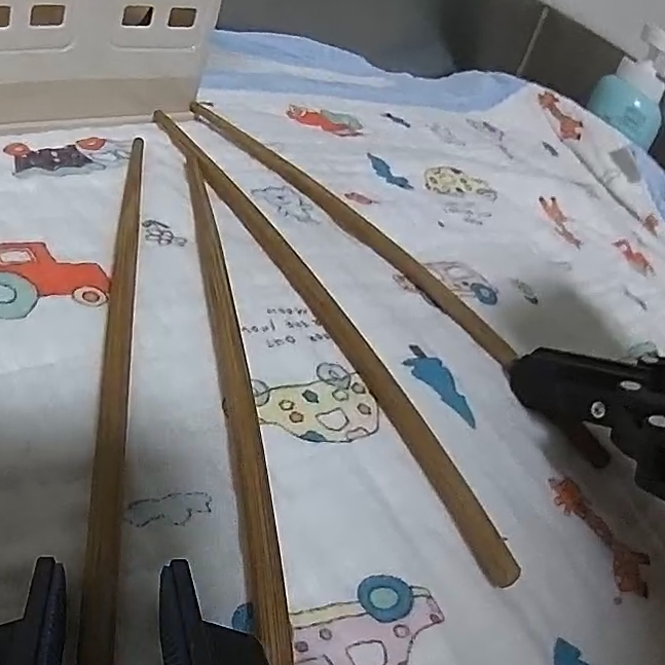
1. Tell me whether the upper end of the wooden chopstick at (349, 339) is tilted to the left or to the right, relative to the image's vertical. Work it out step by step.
Ends: upper (159, 113); lower (509, 585)
Result: To the left.
